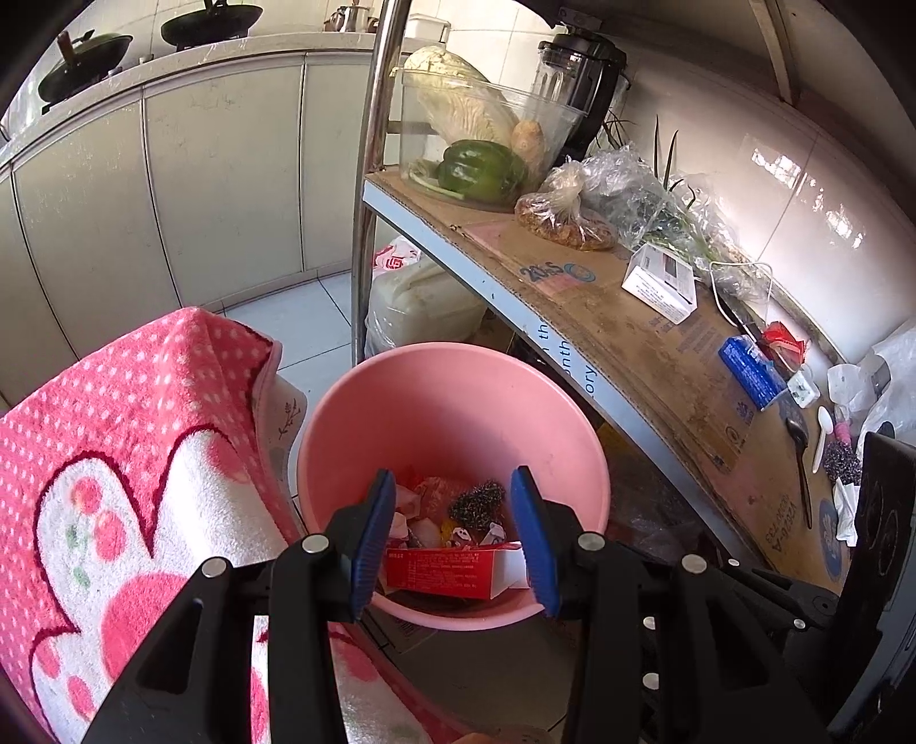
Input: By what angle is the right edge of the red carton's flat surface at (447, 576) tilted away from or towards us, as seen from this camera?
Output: towards by 44 degrees
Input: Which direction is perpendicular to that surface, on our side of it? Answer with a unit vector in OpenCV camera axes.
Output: [-0.67, -0.30, -0.68]
